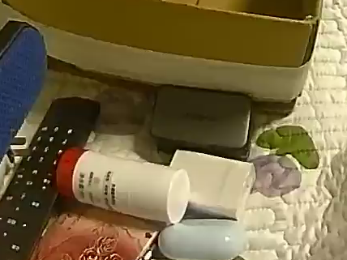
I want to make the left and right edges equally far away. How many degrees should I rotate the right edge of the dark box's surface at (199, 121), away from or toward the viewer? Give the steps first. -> Normal (right, down, forward): (-0.10, -0.32, -0.94)
Result: turn it away from the viewer by 3°
